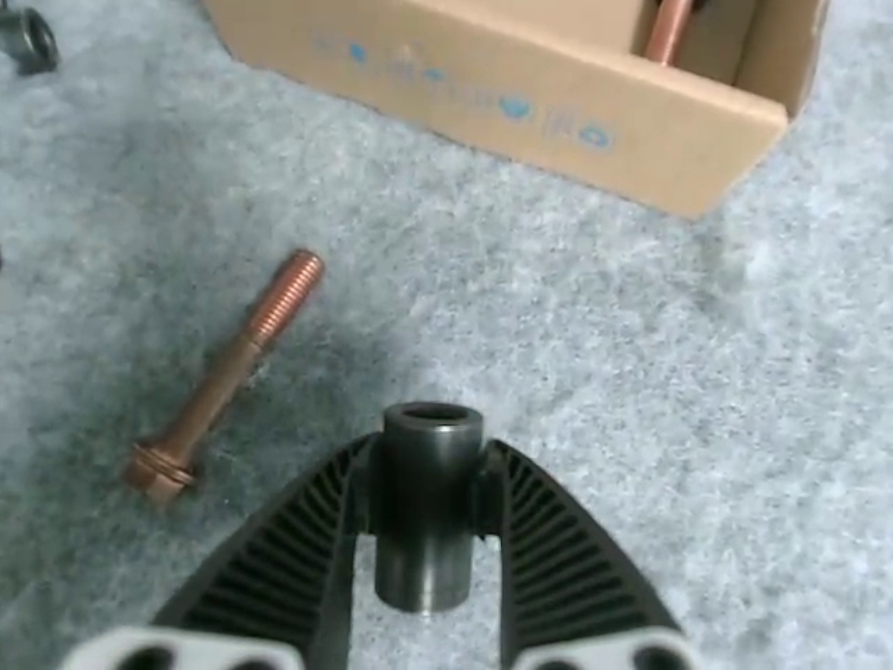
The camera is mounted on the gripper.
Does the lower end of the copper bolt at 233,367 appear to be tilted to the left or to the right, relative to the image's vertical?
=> left
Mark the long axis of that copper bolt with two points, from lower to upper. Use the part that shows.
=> 142,494 and 314,254
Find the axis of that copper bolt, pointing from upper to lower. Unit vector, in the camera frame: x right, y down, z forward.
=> [-0.50, 0.82, -0.29]
